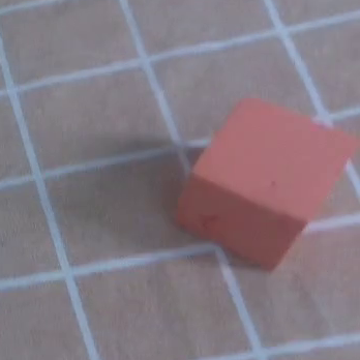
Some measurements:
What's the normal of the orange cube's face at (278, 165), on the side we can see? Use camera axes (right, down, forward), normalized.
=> (0.14, -0.48, -0.86)
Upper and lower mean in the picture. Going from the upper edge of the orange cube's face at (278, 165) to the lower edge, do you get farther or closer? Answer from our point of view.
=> closer
